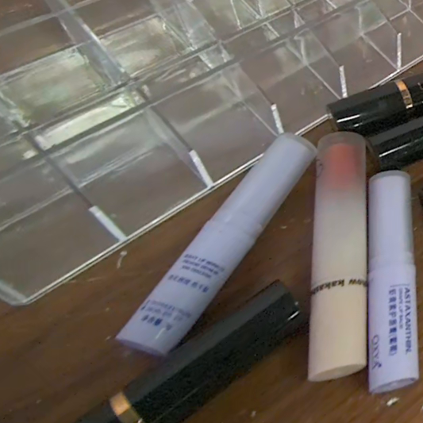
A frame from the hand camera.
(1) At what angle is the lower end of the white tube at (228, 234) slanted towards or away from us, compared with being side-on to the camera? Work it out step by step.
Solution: Ends: lower (140, 351); upper (301, 138)
Axis, upper to lower (right, down, forward): [-0.53, 0.81, -0.26]
Result: 15 degrees towards
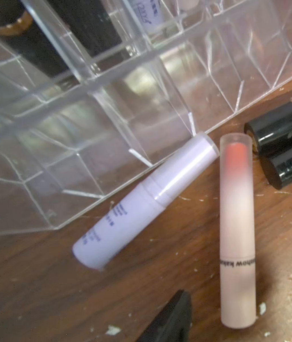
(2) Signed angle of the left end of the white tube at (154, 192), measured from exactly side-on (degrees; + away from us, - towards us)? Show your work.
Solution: Ends: left (81, 262); right (210, 139)
Axis, right to left (right, down, forward): [-0.73, 0.68, 0.06]
Result: 6
